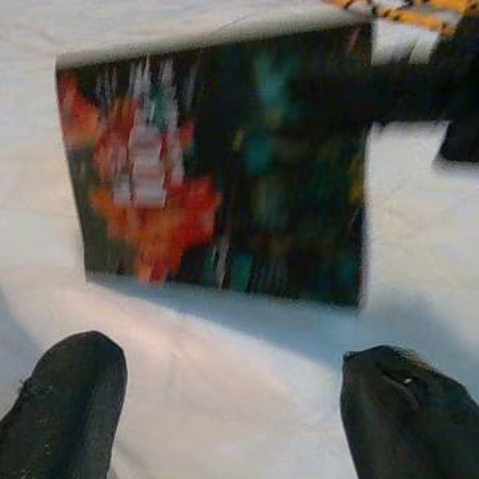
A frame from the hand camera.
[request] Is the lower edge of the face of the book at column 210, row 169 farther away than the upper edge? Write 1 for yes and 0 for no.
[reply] 1
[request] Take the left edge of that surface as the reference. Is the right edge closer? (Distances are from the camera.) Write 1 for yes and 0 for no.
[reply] 1
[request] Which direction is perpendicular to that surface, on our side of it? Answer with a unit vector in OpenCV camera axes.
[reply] x=-0.43, y=0.32, z=-0.85
